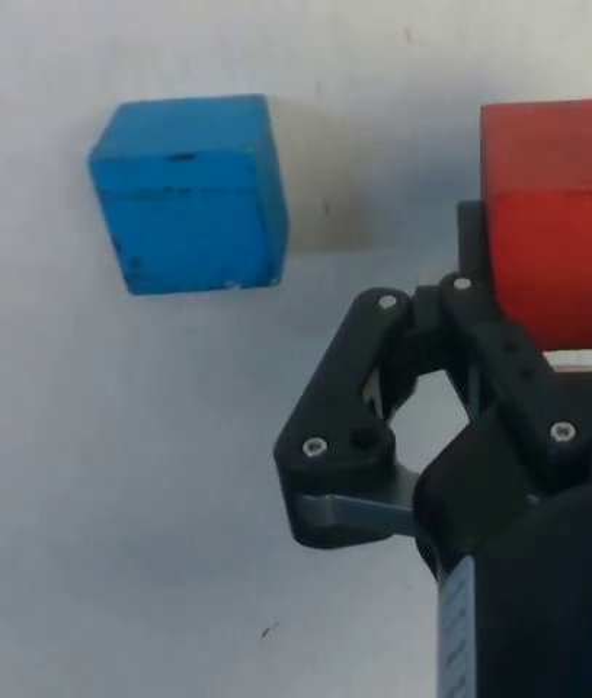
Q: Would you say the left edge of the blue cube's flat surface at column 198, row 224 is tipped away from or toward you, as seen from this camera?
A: Away from me.
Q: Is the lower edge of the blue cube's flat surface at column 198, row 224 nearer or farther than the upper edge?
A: Farther.
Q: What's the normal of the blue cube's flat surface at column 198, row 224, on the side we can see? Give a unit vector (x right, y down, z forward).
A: (-0.09, 0.55, -0.83)
